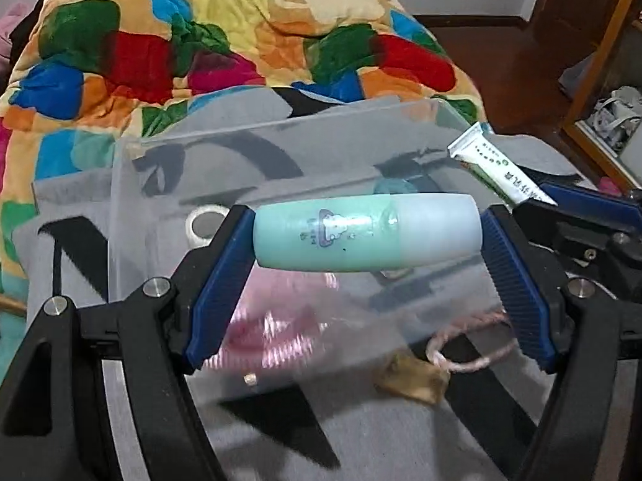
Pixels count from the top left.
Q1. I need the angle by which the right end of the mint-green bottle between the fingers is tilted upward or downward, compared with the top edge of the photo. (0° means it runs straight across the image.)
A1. 3° up

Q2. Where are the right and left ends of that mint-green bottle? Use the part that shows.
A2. (480, 225) and (253, 236)

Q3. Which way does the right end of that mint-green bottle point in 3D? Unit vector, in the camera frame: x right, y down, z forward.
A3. [1.00, -0.03, -0.02]

